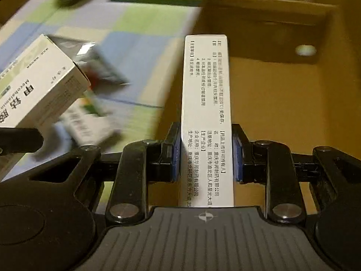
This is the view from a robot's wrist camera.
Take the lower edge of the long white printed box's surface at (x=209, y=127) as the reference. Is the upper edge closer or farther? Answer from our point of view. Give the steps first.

Normal (right, down, forward): x=-0.08, y=-0.30, z=-0.95
Result: Farther

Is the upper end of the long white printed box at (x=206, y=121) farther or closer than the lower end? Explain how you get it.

Ends: upper (x=206, y=35); lower (x=206, y=207)
Axis, lower to upper (right, down, forward): x=0.04, y=-0.95, z=0.30
Result: Farther

